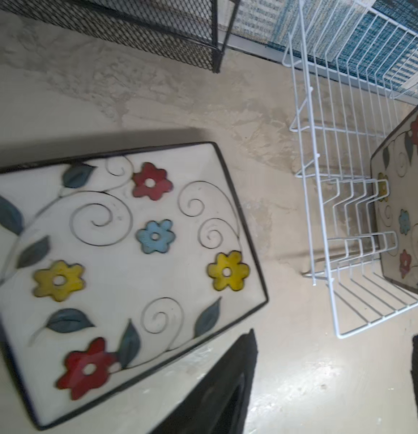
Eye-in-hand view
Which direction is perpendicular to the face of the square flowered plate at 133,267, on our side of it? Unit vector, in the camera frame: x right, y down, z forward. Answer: x=0.20, y=-0.14, z=-0.97
